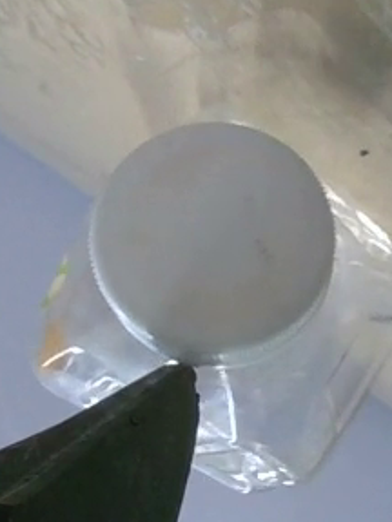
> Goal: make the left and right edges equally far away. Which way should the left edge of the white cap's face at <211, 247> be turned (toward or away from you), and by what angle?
turn it 6° toward me
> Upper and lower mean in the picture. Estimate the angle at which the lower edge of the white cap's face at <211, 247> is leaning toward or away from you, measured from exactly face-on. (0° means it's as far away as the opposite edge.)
8° toward
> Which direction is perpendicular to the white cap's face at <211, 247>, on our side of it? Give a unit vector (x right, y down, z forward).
(-0.12, -0.13, -0.98)
